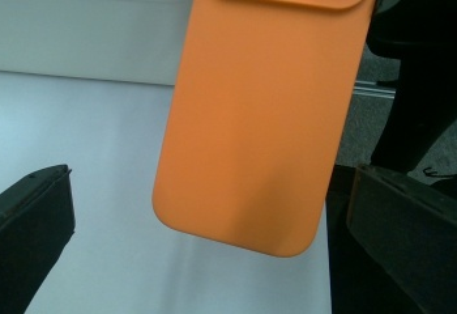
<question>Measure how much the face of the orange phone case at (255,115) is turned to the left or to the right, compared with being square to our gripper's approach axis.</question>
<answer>Left by 10°</answer>
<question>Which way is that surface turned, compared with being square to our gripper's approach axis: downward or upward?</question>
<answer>Up</answer>
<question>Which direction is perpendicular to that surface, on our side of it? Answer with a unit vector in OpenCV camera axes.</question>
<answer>(0.00, 0.06, -1.00)</answer>
